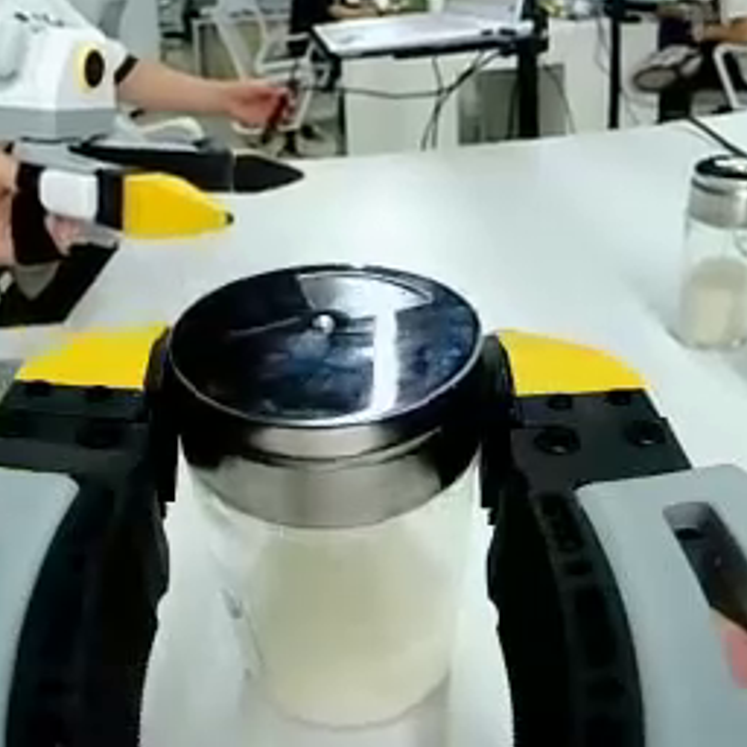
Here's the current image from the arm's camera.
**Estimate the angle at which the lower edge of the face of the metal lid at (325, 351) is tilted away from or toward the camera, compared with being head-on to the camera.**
Toward the camera by 50 deg

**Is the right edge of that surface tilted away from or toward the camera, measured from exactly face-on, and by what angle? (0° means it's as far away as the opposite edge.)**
0 deg

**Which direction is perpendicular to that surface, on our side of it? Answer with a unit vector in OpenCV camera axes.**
(0.03, -0.74, -0.67)

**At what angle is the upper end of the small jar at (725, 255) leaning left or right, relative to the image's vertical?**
Right by 7 deg

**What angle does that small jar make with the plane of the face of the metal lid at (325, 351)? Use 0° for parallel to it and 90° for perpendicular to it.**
79 deg

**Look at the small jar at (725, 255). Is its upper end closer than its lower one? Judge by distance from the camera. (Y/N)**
Y

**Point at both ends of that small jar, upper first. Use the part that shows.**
(732, 159) and (711, 349)

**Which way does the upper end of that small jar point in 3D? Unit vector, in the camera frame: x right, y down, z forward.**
(-0.04, -0.85, -0.53)

